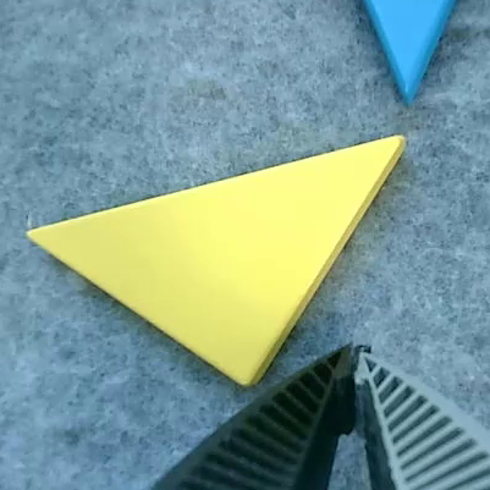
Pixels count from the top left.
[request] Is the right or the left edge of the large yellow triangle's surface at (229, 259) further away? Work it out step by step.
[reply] Normal (right, down, forward): x=-0.35, y=-0.15, z=-0.93
Result: the left edge
